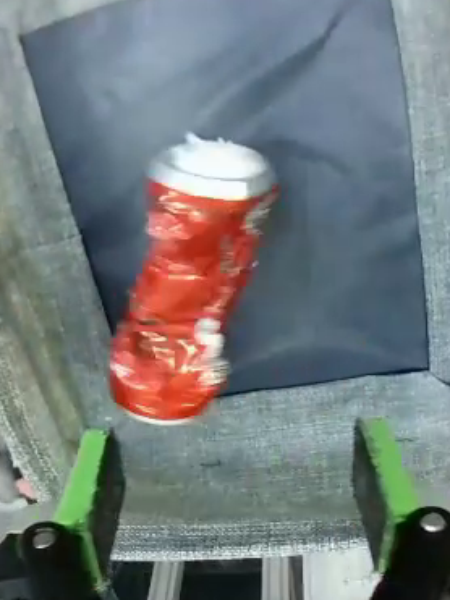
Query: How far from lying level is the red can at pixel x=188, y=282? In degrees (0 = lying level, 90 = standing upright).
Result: 1°
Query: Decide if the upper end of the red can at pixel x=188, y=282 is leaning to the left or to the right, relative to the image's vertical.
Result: To the right
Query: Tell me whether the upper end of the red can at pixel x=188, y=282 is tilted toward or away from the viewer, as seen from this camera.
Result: Toward the viewer
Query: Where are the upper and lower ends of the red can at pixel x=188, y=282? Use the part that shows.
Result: x=223, y=141 and x=155, y=423
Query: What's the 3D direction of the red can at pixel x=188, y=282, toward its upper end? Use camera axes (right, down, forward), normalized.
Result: [0.24, -0.87, -0.44]
